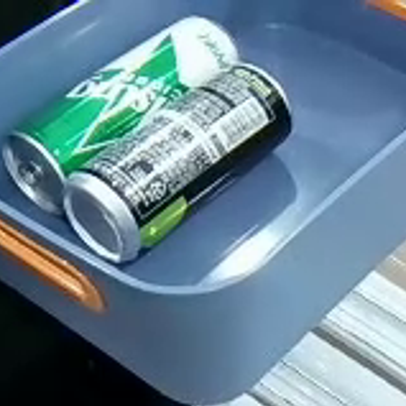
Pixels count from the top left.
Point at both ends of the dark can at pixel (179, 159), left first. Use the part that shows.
(81, 238) and (279, 85)

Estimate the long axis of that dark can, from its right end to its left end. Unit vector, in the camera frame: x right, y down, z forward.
x=-0.69, y=0.58, z=-0.43

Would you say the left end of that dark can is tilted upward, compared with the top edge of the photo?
Nope.

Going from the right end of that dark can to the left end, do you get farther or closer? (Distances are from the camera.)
Closer.

